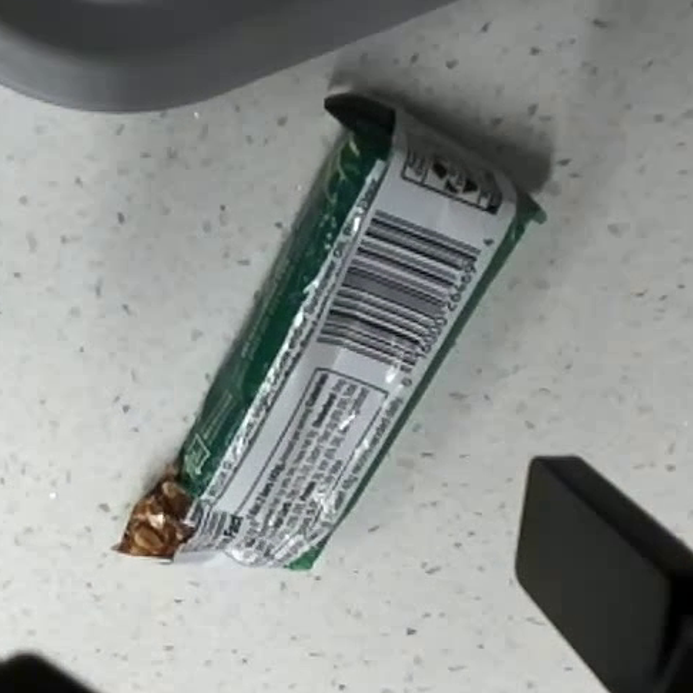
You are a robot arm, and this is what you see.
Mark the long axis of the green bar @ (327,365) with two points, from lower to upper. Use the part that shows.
(207,588) and (457,125)
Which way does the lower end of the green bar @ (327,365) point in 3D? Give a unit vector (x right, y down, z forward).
[-0.44, 0.84, 0.31]
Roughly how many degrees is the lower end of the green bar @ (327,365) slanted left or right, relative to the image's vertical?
28 degrees left
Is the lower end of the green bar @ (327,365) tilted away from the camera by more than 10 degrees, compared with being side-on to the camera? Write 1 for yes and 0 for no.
1
